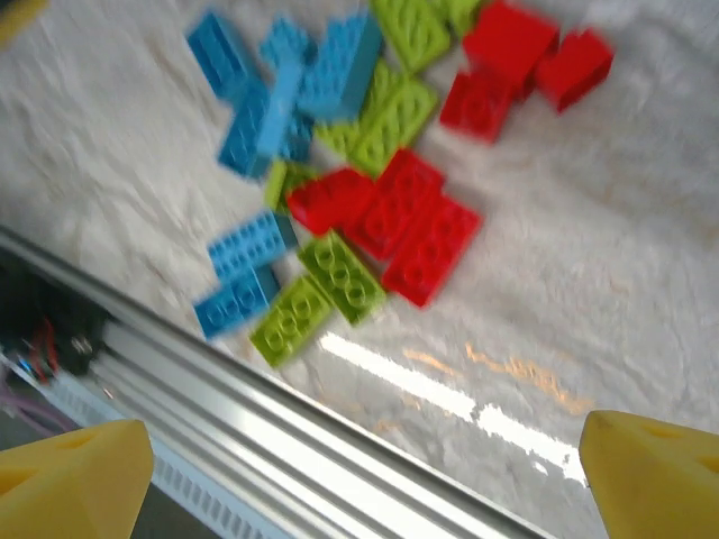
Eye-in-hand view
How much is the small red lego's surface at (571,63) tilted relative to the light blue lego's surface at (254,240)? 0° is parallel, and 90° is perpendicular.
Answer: 1°
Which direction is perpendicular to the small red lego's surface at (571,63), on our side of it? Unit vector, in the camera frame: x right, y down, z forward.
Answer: [-0.40, 0.01, -0.92]
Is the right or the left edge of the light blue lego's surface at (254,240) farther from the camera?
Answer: Left
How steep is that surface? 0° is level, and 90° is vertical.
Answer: 2°
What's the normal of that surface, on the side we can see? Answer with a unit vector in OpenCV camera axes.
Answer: [-0.40, -0.01, -0.92]
